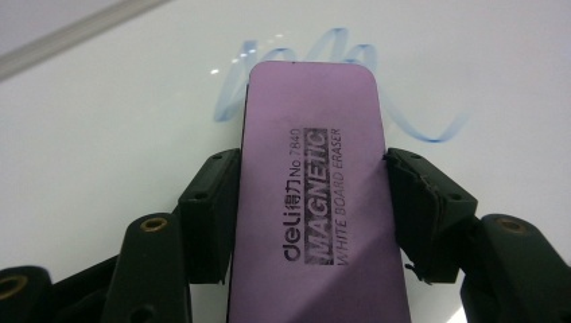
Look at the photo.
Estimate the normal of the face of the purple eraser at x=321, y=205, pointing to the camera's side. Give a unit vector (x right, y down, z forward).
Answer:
(0.03, -0.43, -0.90)
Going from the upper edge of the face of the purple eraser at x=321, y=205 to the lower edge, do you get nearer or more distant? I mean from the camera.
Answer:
Nearer.
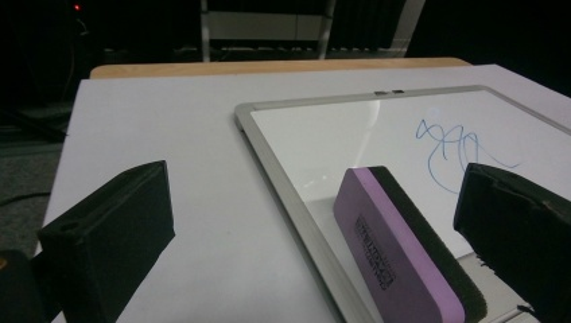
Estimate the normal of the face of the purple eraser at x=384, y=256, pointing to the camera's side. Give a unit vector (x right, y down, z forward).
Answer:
(-0.96, 0.02, -0.29)
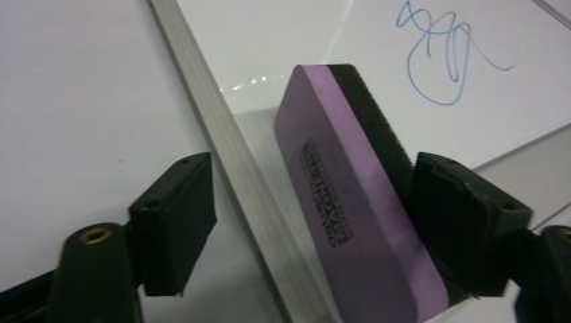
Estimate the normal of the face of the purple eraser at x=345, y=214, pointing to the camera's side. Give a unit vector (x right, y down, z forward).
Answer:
(-0.89, 0.11, -0.44)
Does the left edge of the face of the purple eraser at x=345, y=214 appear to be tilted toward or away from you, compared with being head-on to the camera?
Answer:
Away.
